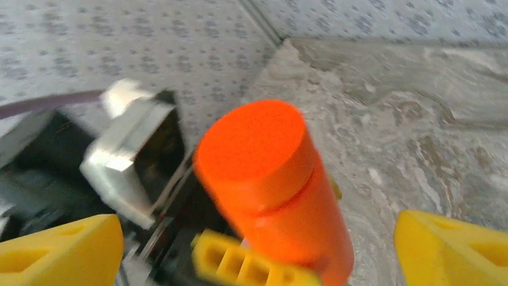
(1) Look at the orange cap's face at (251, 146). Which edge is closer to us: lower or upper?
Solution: lower
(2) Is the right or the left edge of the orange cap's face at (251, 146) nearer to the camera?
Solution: right
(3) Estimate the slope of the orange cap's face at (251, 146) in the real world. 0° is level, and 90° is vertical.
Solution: 20 degrees
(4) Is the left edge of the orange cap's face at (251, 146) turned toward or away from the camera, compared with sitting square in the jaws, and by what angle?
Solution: 17 degrees away
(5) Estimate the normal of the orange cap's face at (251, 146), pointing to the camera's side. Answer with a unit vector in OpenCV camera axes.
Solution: [-0.31, -0.66, -0.68]
